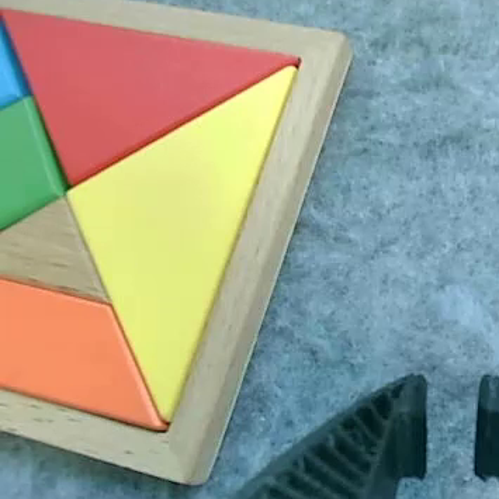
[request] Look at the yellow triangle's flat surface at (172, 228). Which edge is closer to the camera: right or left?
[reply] right
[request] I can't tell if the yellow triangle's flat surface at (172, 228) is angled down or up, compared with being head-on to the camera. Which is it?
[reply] up
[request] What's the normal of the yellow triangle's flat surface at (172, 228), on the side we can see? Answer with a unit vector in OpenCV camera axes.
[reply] (-0.37, -0.32, -0.87)
